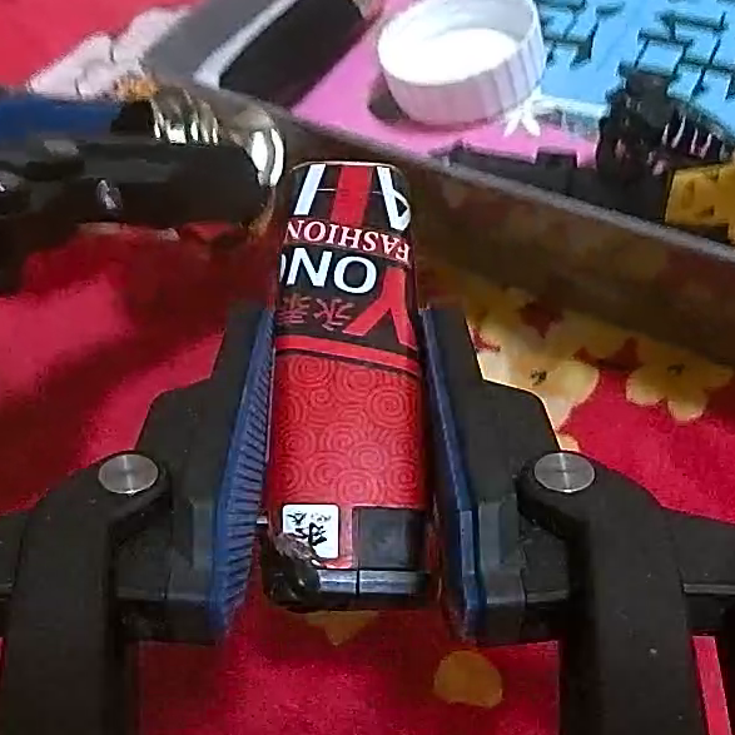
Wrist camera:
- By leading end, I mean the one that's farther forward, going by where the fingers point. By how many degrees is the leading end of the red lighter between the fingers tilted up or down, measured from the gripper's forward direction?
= 28 deg up
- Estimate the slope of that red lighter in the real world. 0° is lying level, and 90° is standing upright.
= 2 deg
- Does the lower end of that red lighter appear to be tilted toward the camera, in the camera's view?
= yes
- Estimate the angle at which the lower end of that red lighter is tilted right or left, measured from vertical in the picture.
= 1 deg right
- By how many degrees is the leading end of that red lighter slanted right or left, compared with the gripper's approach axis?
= 1 deg left
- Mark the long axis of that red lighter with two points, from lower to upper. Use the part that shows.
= x=353, y=607 and x=343, y=162
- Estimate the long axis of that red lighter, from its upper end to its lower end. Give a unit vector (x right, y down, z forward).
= (0.03, 0.87, -0.49)
